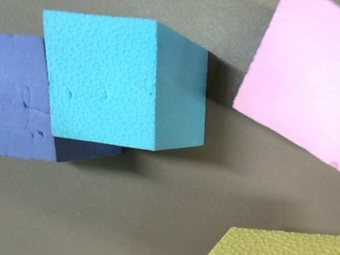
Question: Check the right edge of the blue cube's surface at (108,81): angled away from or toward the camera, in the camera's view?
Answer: Toward the camera.

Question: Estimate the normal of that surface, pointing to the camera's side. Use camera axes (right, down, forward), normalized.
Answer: [-0.47, 0.01, -0.88]

